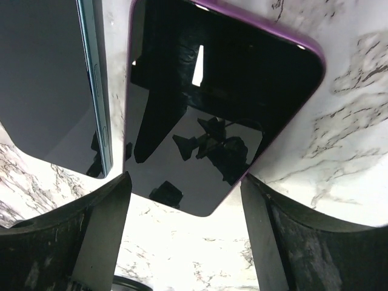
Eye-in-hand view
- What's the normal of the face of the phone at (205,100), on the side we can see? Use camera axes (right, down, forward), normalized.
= (-0.19, 0.73, -0.65)
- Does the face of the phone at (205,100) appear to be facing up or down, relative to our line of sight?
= down
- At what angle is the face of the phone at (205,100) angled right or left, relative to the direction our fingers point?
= left by 11 deg
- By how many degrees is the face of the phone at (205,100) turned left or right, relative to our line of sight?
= left by 11 deg
